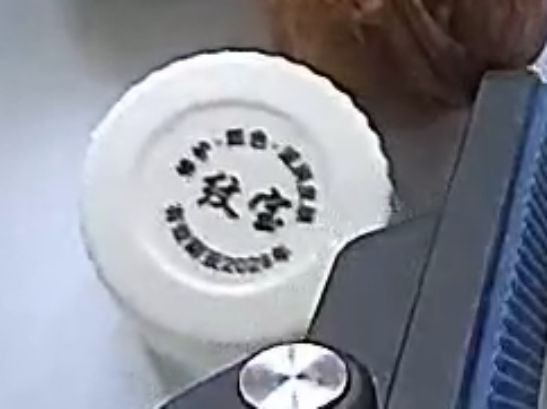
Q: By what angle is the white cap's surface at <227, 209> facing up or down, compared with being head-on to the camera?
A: Up by 19°
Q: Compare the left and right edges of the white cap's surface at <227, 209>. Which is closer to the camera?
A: The right edge
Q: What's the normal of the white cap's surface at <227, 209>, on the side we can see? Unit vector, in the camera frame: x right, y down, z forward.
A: x=-0.12, y=-0.33, z=-0.94
